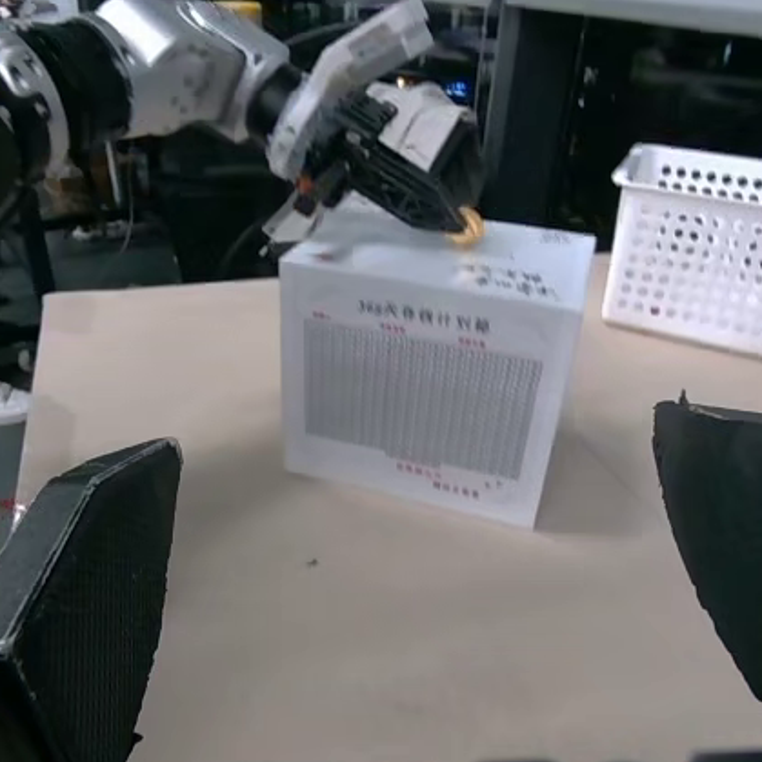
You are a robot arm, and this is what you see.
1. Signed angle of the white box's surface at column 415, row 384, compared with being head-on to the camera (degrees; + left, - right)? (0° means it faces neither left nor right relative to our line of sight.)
21
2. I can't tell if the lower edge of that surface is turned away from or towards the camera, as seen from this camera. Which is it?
away
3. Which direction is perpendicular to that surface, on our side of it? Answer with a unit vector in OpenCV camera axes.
x=-0.38, y=0.35, z=-0.86
